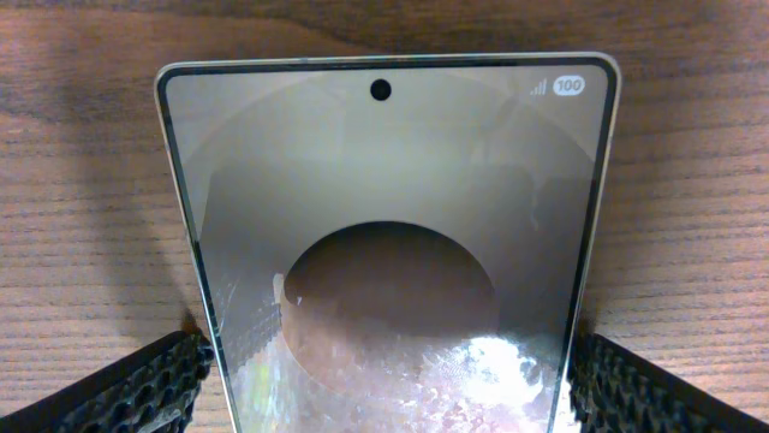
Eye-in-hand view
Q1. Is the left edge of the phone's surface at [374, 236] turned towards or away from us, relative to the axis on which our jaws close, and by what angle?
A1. 0°

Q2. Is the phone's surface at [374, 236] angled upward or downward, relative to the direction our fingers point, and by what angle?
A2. 5° up

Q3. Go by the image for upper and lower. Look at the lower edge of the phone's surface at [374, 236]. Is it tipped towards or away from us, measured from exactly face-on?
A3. Away

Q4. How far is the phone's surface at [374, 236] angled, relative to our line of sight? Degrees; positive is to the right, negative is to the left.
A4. -2

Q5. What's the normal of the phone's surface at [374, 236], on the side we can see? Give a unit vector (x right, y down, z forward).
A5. [-0.01, 0.36, -0.93]

